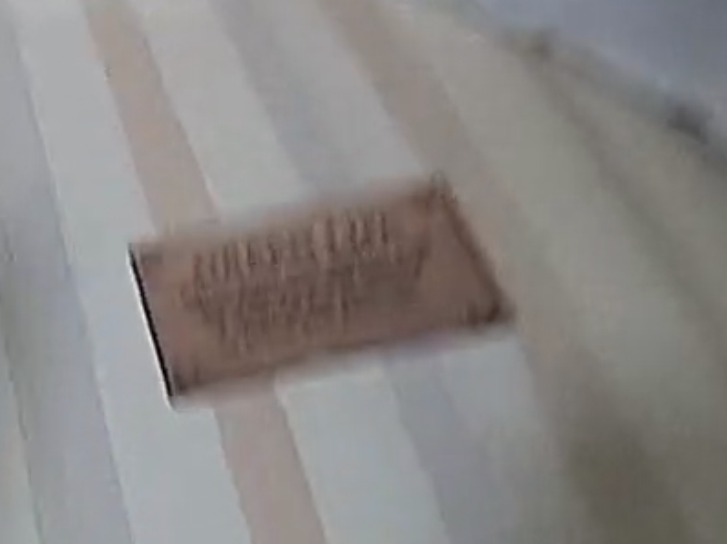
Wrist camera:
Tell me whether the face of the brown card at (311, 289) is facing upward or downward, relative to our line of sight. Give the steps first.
Normal (right, down, forward): (-0.04, -0.69, -0.72)
Result: up
